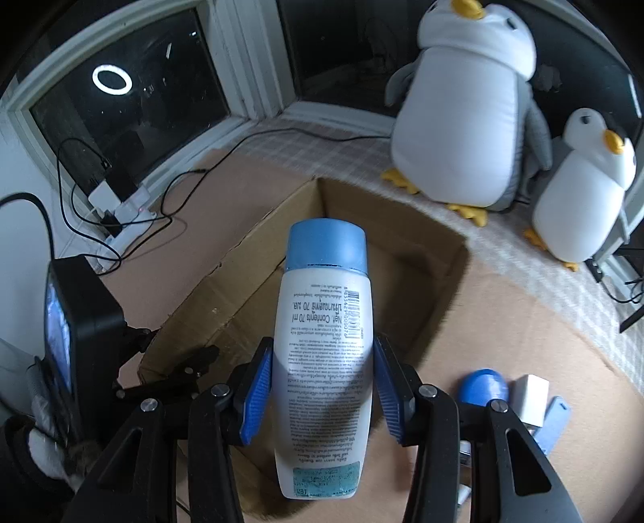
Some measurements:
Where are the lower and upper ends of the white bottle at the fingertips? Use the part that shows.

x=320, y=500 and x=327, y=218

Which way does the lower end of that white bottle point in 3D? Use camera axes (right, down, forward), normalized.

[-0.03, 0.93, -0.37]

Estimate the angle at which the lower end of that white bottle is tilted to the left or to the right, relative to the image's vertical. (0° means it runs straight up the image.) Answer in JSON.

{"direction": "left", "degrees": 1}

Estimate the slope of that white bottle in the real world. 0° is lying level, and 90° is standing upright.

11°

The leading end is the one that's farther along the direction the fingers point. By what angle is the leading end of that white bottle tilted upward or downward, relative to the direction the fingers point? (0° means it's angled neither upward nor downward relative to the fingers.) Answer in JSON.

{"direction": "up", "degrees": 58}

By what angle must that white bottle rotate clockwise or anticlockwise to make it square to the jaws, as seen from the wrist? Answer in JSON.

{"turn": "anticlockwise", "degrees": 2}

